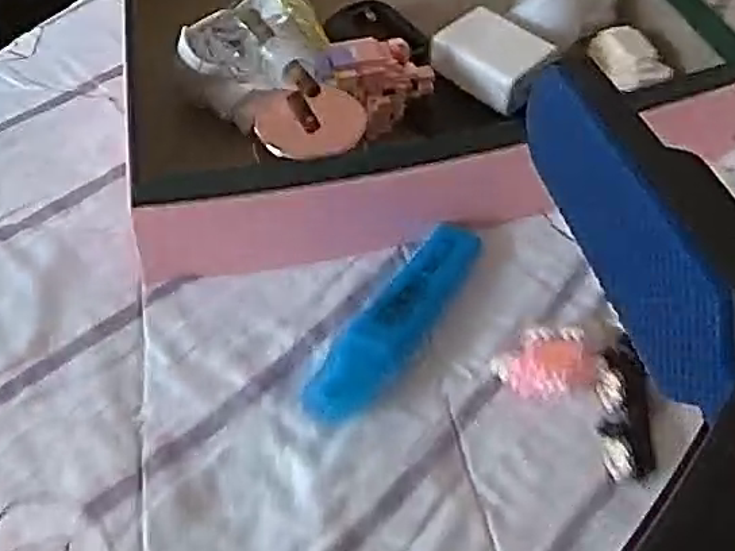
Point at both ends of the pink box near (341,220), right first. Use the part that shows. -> (543,169) and (135,253)
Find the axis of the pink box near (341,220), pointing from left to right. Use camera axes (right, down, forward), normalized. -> (0.97, -0.20, 0.15)
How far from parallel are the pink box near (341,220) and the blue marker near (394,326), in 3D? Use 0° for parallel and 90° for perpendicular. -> 46 deg.
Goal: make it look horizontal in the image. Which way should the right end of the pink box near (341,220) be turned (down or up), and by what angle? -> Turn it down by 12 deg.
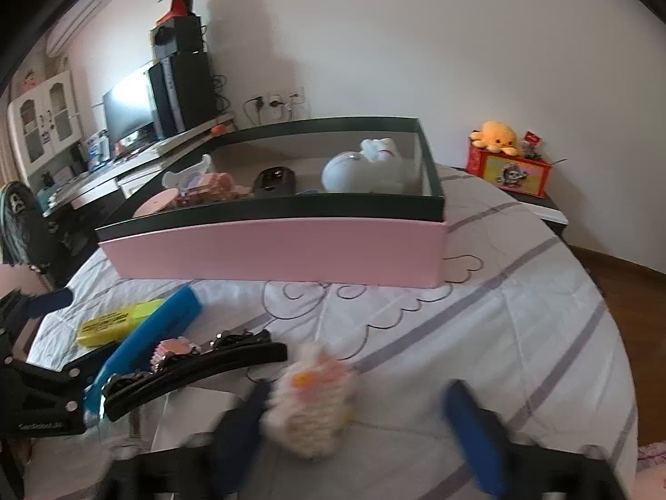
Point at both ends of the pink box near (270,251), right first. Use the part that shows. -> (445,259) and (100,259)
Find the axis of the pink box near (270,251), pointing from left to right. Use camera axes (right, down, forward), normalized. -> (0.98, 0.04, -0.21)
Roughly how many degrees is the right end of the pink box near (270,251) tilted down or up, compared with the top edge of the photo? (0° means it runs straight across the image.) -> 0 deg.
